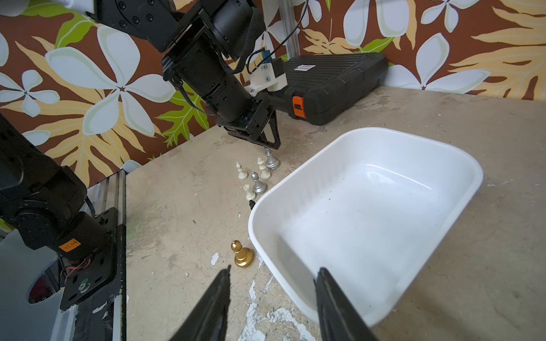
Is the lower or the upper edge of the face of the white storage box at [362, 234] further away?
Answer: The upper edge
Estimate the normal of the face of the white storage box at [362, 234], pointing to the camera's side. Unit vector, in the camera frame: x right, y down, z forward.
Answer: x=-0.26, y=-0.75, z=-0.61
